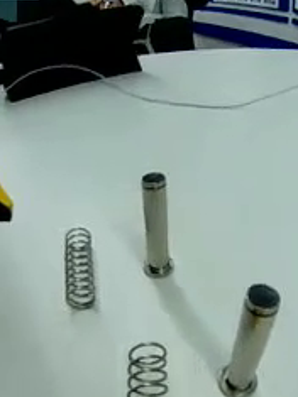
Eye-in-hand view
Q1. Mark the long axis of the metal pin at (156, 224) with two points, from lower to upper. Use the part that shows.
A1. (158, 276) and (153, 172)

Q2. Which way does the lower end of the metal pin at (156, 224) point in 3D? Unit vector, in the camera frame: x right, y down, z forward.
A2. x=0.05, y=0.82, z=0.57

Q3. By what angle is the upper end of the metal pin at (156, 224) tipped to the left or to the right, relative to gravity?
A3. 0 degrees.

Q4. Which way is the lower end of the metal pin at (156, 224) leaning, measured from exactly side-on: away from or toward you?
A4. Away from me.

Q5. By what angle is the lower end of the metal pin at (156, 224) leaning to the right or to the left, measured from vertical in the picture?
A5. To the right by 3 degrees.

